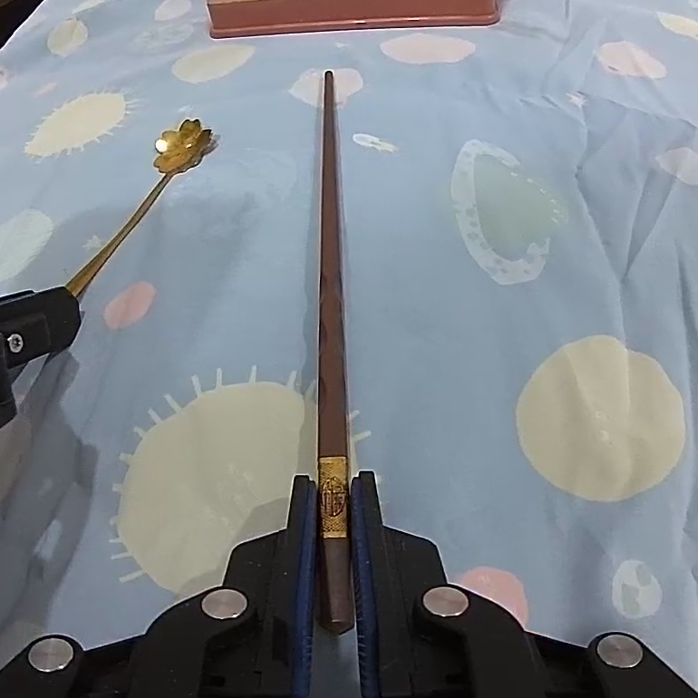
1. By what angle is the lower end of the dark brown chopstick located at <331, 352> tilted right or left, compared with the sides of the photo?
1° right
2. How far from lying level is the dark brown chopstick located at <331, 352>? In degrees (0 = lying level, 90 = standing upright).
2°
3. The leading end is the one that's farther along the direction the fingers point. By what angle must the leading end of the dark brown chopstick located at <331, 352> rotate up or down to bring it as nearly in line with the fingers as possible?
turn it 37° down
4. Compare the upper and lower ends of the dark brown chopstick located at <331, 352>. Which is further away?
upper
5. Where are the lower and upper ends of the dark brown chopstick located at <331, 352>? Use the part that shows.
<335, 634> and <327, 71>
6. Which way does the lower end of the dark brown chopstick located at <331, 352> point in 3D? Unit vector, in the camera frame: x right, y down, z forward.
(0.03, 0.78, -0.63)
